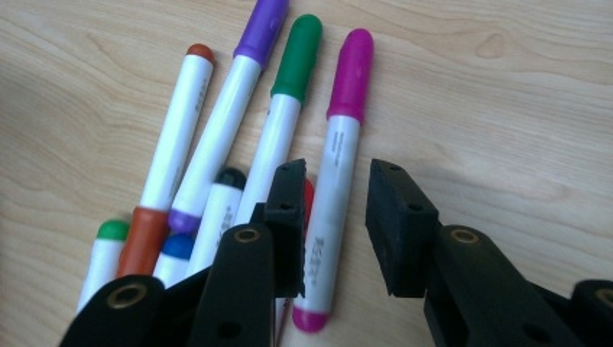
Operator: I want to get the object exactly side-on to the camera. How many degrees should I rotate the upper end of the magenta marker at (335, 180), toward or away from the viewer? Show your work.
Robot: Ends: upper (360, 29); lower (310, 333)
Axis, lower to upper (right, down, forward): (0.18, -0.96, 0.21)
Result: turn it 14 deg toward the viewer
